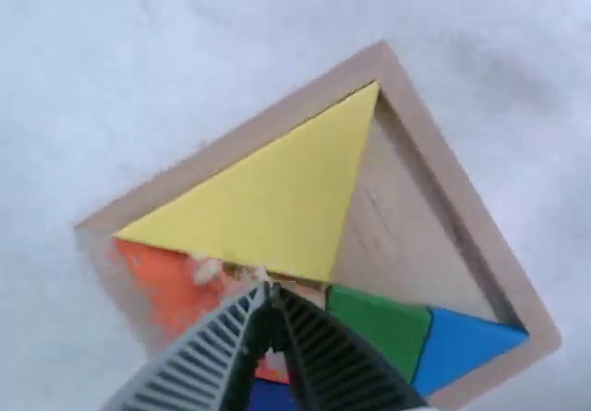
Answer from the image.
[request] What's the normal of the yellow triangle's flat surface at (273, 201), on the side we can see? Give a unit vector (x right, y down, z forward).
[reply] (0.05, 0.00, -1.00)
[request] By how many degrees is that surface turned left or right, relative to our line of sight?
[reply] 0°
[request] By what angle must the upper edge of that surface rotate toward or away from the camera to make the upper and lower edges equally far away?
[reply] 0°
